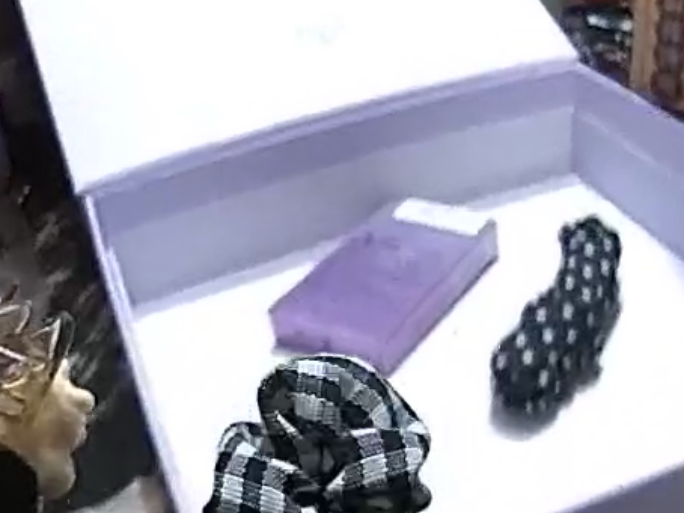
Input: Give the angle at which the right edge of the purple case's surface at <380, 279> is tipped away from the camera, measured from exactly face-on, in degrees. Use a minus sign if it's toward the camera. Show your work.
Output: Normal (right, down, forward): x=-0.13, y=-0.81, z=-0.57
Result: -9
